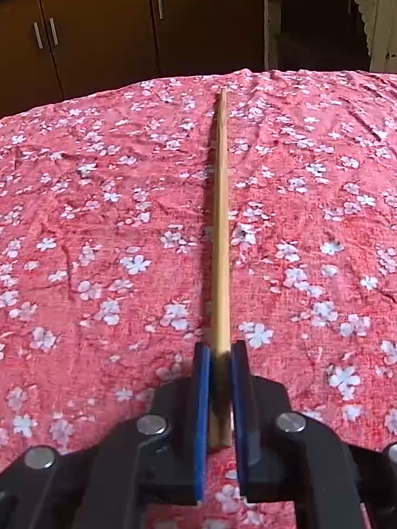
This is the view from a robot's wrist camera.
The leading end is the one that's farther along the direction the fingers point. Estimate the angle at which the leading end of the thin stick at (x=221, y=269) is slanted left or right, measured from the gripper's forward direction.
0°.

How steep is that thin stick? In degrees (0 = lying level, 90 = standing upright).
1°.

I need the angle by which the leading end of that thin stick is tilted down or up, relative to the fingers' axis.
Up by 34°.

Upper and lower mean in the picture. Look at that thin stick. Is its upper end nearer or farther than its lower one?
Farther.

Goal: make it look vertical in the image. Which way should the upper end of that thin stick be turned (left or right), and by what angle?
0°.

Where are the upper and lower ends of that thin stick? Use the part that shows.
(x=221, y=89) and (x=220, y=448)

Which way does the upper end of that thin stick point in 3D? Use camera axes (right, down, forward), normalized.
[0.04, -0.76, 0.65]

